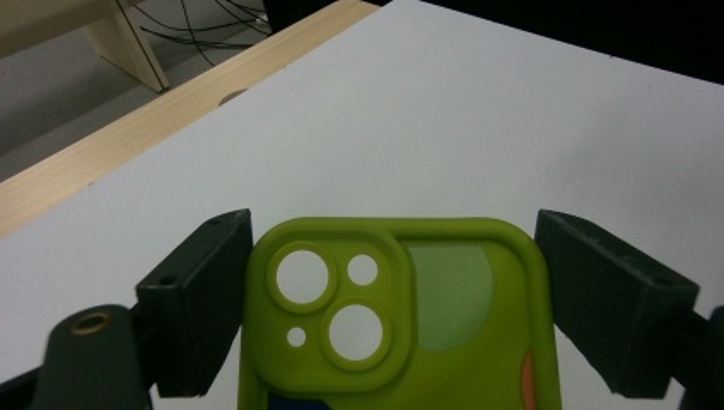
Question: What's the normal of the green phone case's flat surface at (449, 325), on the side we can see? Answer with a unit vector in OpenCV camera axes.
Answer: [0.07, -0.16, -0.99]

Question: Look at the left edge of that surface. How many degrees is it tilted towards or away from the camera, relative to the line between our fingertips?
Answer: Towards by 4 degrees.

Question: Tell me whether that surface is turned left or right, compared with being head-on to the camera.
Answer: Right.

